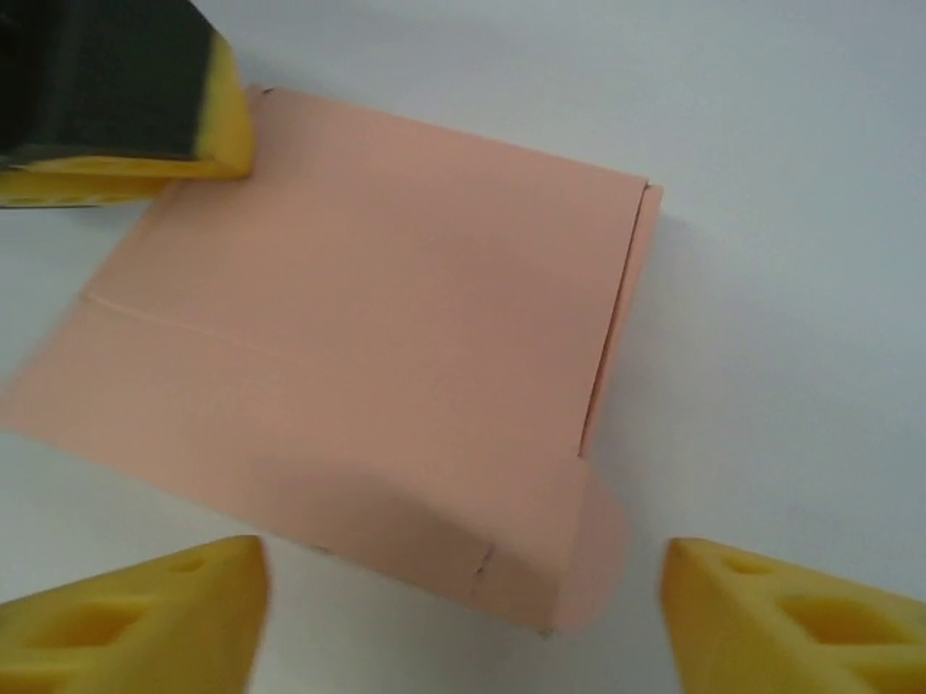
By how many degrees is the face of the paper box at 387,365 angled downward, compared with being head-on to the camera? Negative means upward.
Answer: -26
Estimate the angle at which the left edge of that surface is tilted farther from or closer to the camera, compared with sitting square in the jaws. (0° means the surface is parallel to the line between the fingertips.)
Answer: Closer by 1 degree.
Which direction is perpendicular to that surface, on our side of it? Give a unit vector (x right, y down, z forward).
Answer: x=0.00, y=-0.47, z=-0.88
